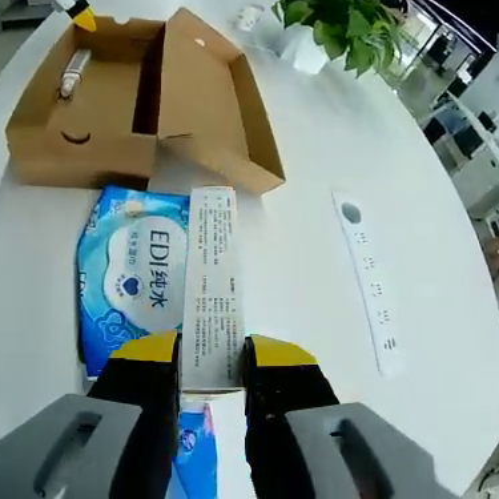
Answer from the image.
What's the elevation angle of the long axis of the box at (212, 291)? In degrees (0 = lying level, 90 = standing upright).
7 deg.
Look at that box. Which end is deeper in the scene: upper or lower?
Upper.
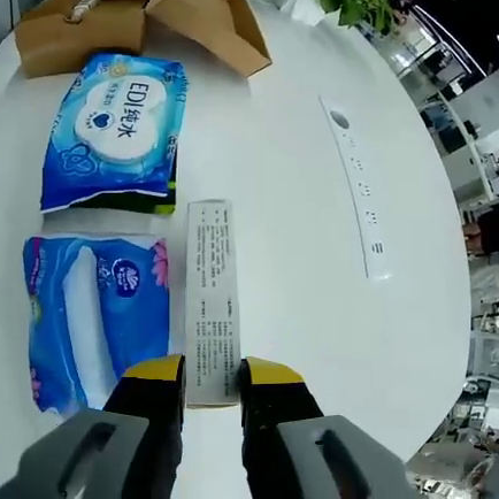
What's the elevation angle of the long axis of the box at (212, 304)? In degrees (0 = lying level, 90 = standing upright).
12 deg.
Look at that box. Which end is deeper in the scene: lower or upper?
Upper.
